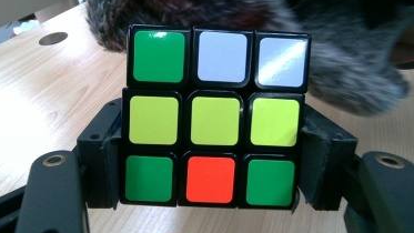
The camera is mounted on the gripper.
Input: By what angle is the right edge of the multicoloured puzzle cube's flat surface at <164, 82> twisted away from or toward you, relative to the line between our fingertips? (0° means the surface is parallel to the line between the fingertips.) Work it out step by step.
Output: Normal (right, down, forward): (0.10, 0.23, -0.97)
Line between the fingertips: (0.99, 0.00, 0.12)
Result: 1° toward
